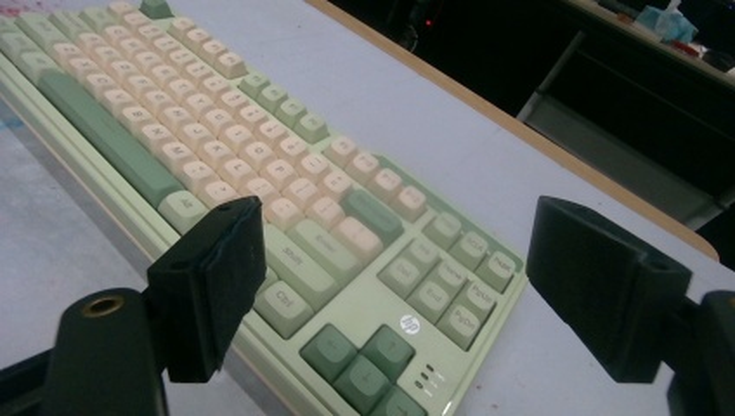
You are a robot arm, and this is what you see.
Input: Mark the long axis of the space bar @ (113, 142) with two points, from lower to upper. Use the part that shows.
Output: (168, 199) and (46, 74)
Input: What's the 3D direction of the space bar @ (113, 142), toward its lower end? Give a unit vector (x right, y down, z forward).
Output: (0.74, 0.61, -0.27)
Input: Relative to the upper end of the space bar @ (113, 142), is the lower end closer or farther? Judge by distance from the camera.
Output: Closer
